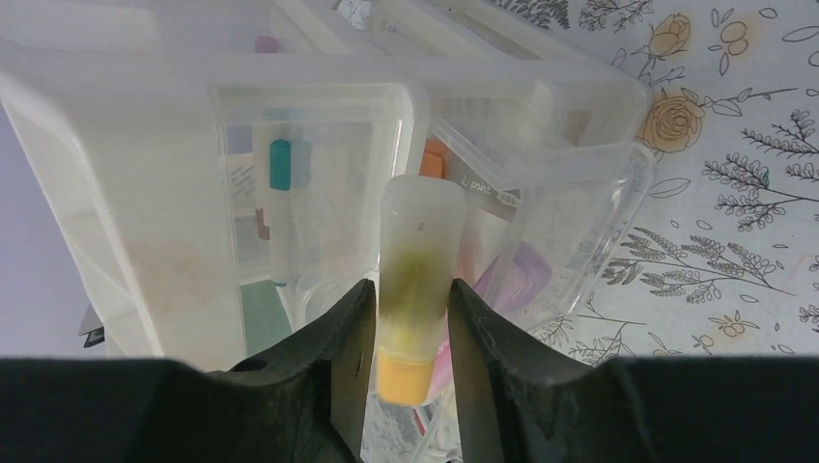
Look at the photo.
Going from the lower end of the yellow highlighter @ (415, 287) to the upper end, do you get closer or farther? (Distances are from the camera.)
Closer
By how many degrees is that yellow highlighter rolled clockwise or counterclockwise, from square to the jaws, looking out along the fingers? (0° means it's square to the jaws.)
Clockwise by 6°
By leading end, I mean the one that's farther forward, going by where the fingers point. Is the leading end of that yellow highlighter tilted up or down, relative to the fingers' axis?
Up
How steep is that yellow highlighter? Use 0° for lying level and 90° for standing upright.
1°
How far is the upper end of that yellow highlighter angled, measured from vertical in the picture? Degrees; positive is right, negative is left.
7
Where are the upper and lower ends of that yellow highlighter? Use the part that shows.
(428, 176) and (401, 405)
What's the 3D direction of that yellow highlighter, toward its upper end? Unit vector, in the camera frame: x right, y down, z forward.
x=0.08, y=-0.85, z=-0.52
